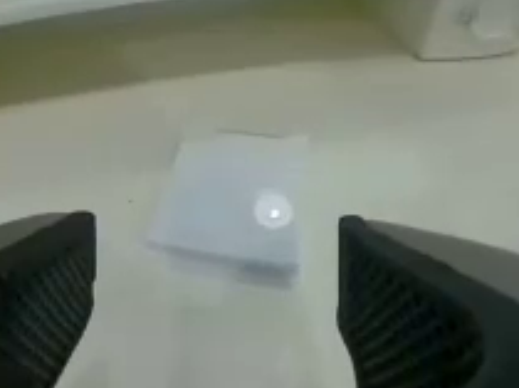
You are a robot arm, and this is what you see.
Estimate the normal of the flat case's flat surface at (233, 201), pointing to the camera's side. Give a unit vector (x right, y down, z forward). x=0.04, y=-0.50, z=-0.87
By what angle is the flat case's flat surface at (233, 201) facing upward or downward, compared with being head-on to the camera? 29° up
